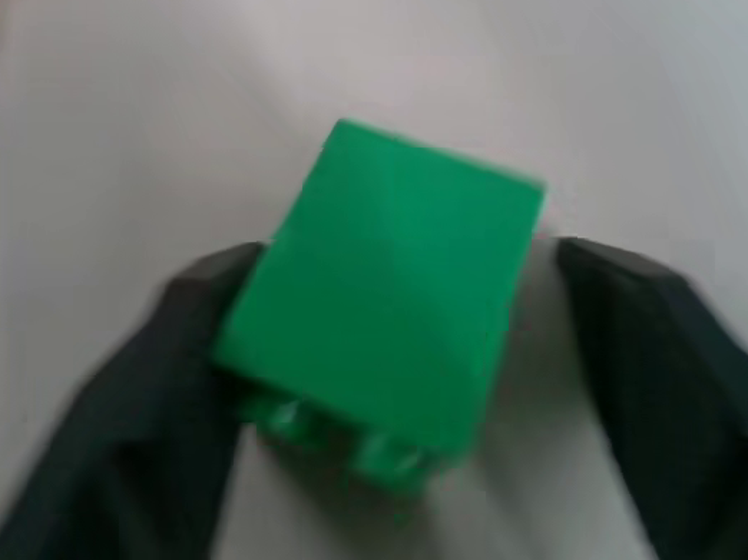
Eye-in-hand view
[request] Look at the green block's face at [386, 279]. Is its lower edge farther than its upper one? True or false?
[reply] False
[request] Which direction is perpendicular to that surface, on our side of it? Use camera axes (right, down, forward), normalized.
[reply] x=0.00, y=-0.44, z=-0.90
